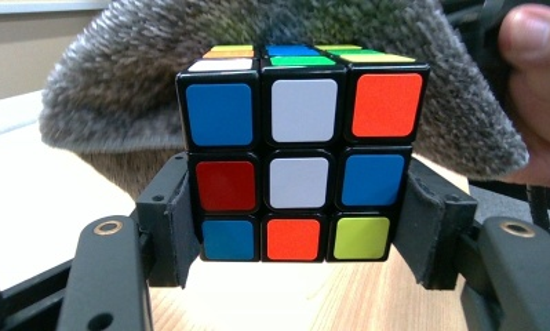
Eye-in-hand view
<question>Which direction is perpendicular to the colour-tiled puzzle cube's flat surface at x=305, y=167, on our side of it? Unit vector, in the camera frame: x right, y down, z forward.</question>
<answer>[0.04, 0.42, -0.91]</answer>
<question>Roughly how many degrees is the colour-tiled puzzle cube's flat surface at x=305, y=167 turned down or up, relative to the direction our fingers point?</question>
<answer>7° down</answer>
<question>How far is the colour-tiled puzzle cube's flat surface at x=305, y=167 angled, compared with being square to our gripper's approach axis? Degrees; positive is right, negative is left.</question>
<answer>0</answer>
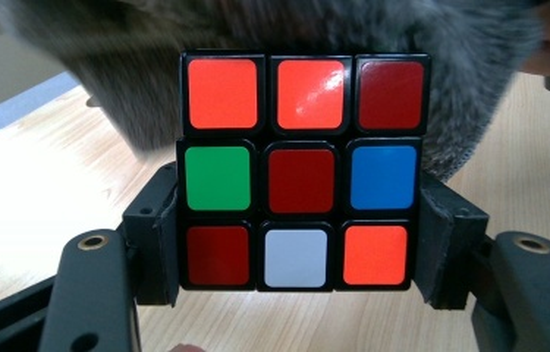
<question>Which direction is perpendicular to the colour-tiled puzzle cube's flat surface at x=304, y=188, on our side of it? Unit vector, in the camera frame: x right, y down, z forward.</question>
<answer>[0.03, 0.15, -0.99]</answer>
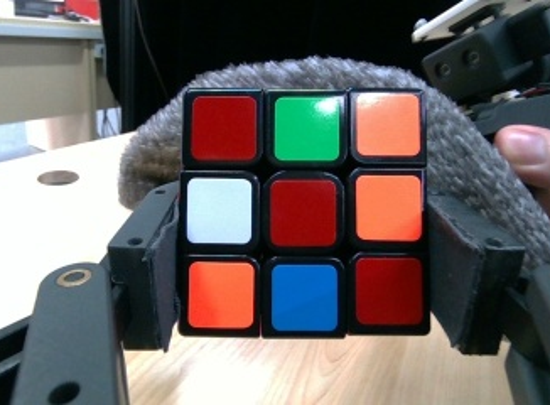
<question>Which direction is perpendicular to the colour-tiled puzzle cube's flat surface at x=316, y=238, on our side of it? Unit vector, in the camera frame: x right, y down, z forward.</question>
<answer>[0.01, -0.04, -1.00]</answer>
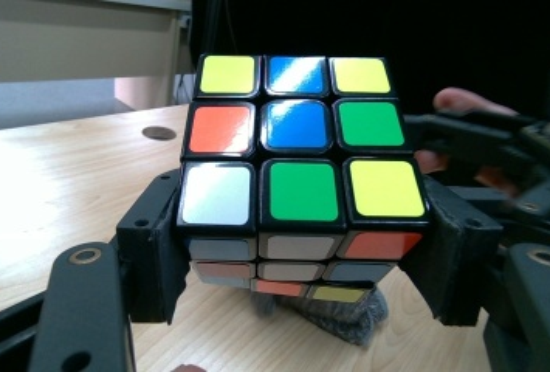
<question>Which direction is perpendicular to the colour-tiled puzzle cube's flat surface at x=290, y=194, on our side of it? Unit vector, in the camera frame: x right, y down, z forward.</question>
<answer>[0.03, -0.41, -0.91]</answer>
